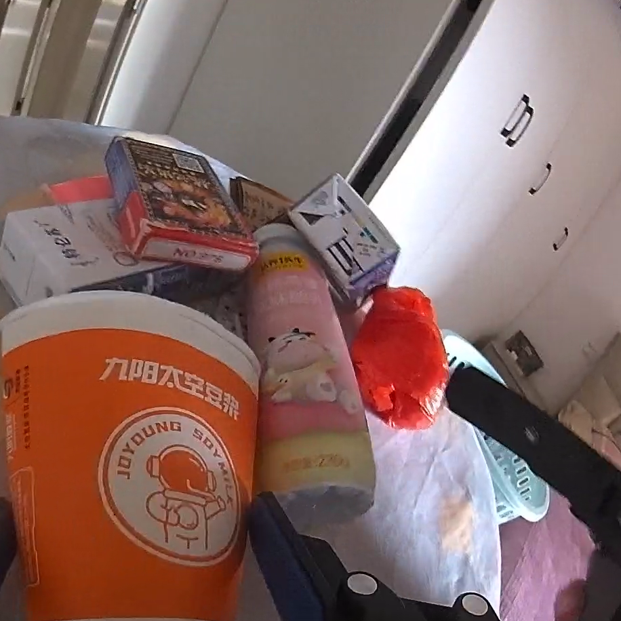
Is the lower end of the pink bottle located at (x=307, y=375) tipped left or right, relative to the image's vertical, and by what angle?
Right by 11°
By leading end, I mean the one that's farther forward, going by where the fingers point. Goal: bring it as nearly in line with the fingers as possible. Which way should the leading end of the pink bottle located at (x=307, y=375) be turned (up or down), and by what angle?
Turn it down by 39°
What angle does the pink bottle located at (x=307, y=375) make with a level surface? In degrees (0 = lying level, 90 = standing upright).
1°
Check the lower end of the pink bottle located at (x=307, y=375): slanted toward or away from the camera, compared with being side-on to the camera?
Toward the camera
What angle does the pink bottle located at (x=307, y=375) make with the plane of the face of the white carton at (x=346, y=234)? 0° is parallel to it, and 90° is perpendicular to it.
40°
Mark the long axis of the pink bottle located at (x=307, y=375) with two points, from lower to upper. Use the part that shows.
(x=328, y=529) and (x=270, y=224)
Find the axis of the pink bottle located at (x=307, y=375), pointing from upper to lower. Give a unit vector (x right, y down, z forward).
x=0.18, y=0.67, z=-0.72
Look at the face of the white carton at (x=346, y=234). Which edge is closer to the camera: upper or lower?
The lower edge
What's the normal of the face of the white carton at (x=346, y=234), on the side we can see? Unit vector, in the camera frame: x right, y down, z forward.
x=-0.14, y=-0.07, z=-0.99
